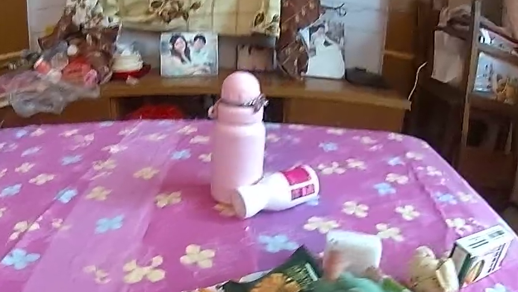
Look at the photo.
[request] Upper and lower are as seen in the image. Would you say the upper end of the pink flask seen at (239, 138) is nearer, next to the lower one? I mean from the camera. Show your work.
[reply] Ends: upper (246, 72); lower (231, 204)
Axis, lower to upper (right, down, forward): [0.14, -0.97, -0.22]
Result: Yes
